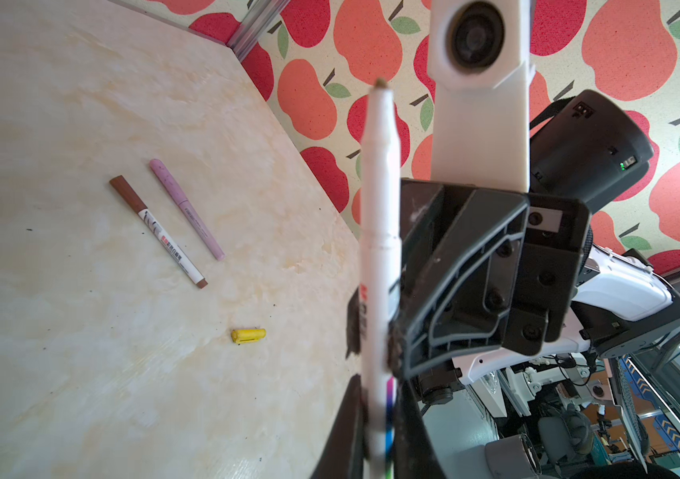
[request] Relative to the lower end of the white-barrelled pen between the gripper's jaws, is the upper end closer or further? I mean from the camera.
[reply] closer
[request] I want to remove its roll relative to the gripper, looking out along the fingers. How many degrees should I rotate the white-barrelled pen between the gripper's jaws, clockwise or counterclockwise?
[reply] 0°
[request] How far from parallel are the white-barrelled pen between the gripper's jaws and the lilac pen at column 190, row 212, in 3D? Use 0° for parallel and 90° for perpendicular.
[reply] 34°
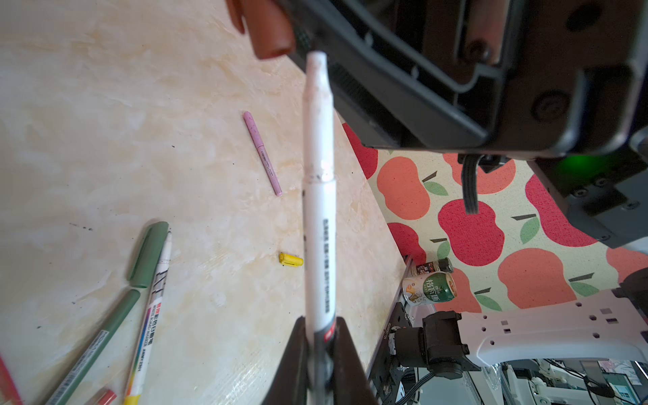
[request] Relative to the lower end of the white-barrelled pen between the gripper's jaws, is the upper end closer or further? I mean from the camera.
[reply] closer
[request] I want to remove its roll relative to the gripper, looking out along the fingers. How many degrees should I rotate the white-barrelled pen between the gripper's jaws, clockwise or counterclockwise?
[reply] turn it 1° CW
